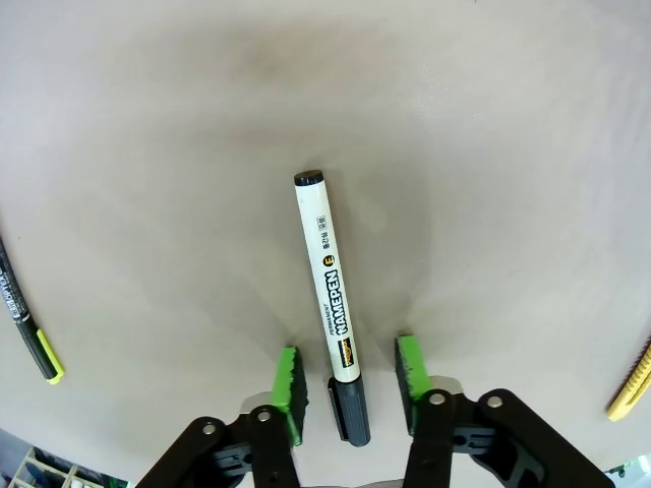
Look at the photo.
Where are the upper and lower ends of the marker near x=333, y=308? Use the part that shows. x=309, y=170 and x=357, y=446
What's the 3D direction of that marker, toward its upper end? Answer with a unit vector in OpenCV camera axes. [-0.16, -0.91, -0.38]
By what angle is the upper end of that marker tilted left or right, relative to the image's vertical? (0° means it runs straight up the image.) Left by 10°.
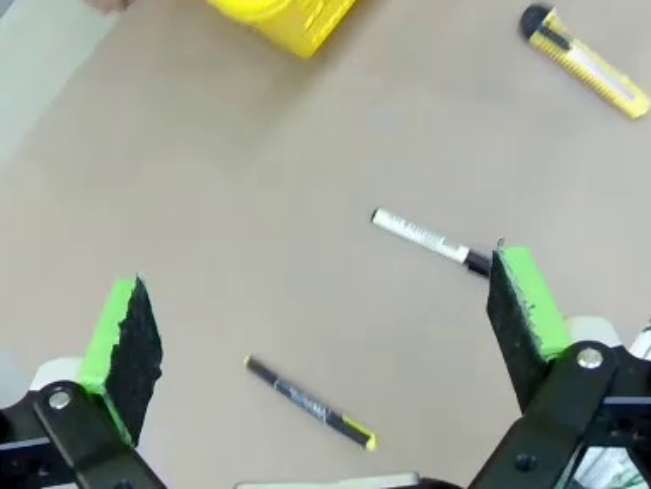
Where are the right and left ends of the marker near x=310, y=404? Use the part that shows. x=376, y=445 and x=244, y=360
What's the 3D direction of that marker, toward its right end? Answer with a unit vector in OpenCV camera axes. [0.84, 0.51, -0.20]
